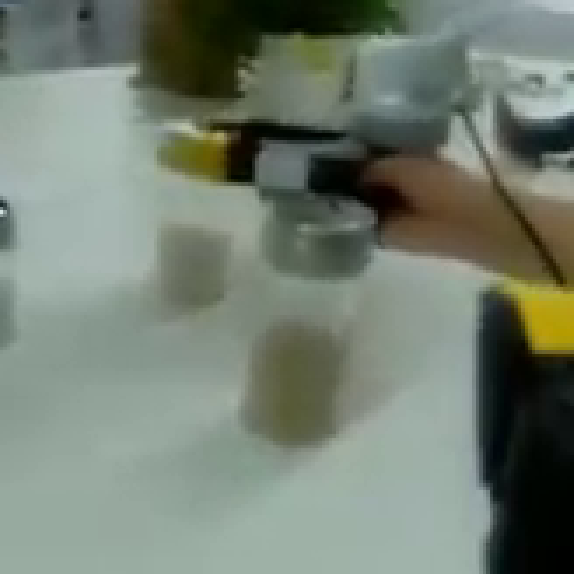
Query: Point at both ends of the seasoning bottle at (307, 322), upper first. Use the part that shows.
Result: (325, 199) and (283, 443)
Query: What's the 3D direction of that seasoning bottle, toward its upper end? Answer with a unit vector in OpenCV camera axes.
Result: (0.11, -0.89, -0.43)
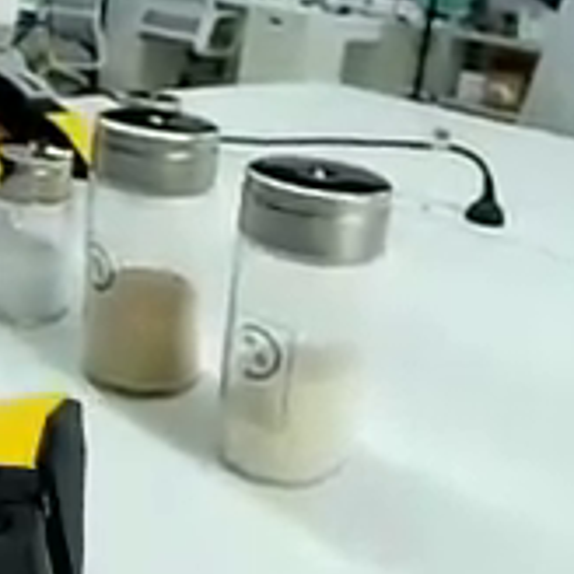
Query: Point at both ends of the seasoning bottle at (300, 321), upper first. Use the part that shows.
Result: (327, 160) and (275, 481)
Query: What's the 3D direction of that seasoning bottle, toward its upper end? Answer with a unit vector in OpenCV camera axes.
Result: (0.15, -0.91, -0.38)
